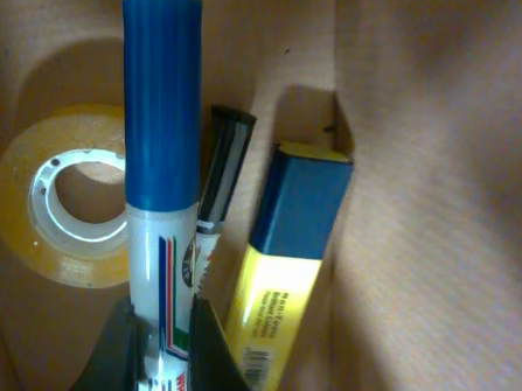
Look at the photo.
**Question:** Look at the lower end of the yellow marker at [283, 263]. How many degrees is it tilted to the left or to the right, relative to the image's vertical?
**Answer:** left by 16 degrees

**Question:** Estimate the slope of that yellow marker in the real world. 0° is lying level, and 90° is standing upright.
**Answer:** 3 degrees

